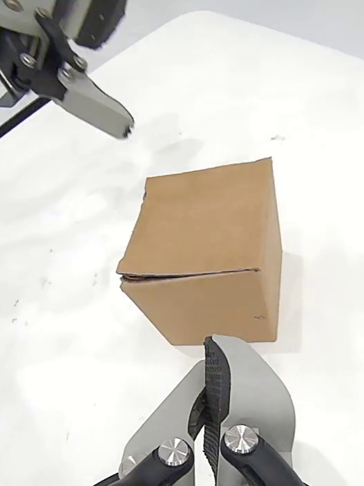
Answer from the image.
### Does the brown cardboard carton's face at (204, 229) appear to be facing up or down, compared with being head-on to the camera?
Up.

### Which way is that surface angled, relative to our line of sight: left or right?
Left.

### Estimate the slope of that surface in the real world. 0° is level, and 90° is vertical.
3 degrees.

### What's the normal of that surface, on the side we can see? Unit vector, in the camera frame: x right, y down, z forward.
(-0.33, -0.67, -0.67)

